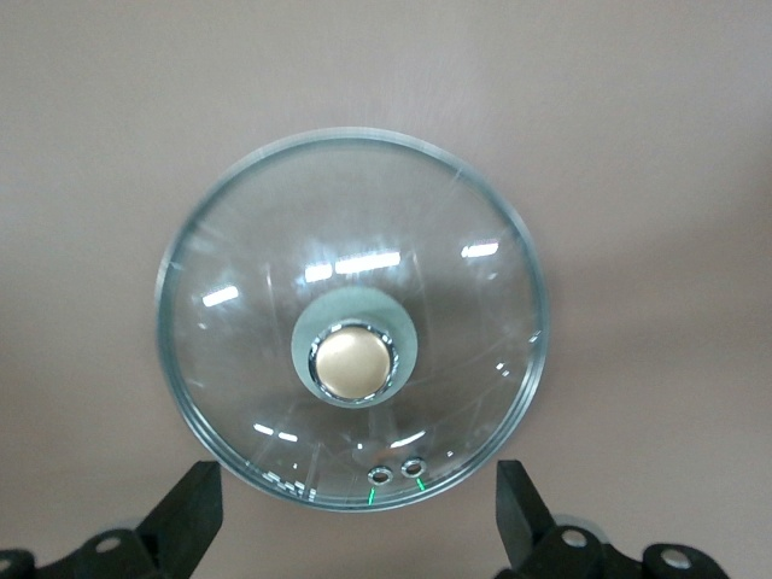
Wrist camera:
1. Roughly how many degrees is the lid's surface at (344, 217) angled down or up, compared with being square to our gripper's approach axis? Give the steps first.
Normal (right, down, forward): (0.03, 0.14, -0.99)
Fingers: (0.01, -0.08, 1.00)
Result: Down by 4°
